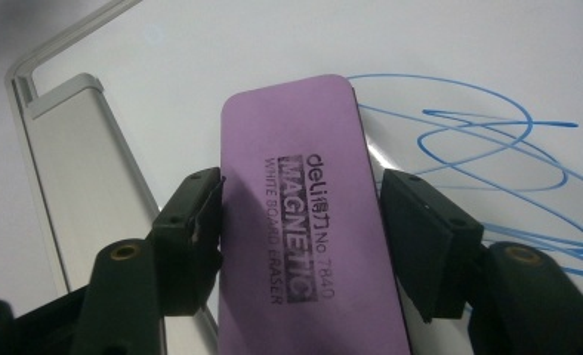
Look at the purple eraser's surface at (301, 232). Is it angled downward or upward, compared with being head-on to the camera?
upward
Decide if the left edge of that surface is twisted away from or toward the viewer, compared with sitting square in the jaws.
away from the viewer
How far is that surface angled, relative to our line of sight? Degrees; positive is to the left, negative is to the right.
7
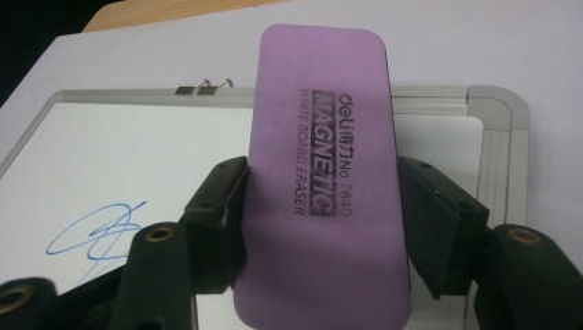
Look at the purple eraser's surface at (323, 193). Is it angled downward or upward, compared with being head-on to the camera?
upward
